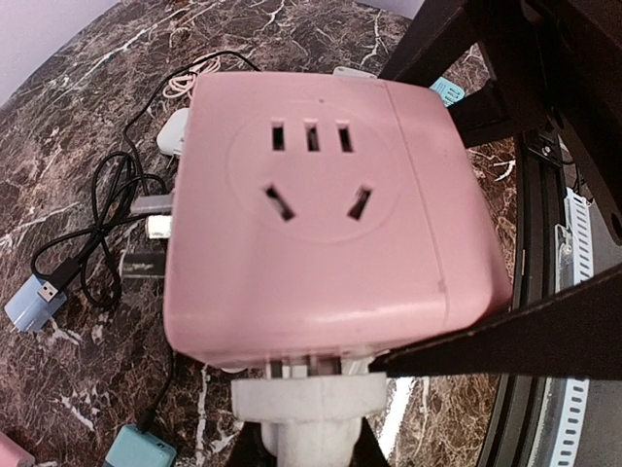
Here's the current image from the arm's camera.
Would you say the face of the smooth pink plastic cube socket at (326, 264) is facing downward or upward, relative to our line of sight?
up
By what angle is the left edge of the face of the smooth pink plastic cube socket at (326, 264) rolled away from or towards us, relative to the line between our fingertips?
towards by 8°
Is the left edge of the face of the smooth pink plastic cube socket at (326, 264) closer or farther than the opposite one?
closer
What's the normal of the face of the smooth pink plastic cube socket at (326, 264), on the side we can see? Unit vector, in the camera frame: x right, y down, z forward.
x=0.13, y=-0.43, z=-0.89
